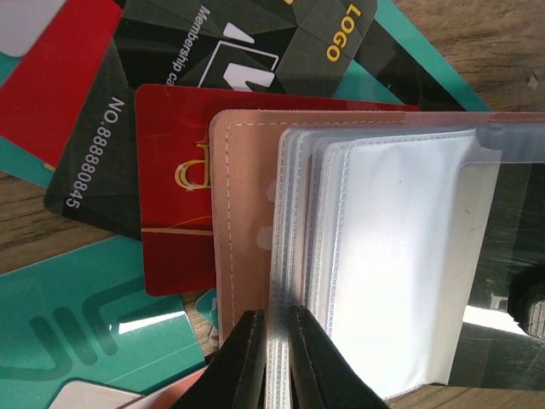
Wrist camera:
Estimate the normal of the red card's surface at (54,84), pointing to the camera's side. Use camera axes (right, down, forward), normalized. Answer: x=0.37, y=0.30, z=-0.88
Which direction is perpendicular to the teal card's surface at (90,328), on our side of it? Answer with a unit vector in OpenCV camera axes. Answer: x=0.37, y=0.28, z=-0.89
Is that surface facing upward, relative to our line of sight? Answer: no
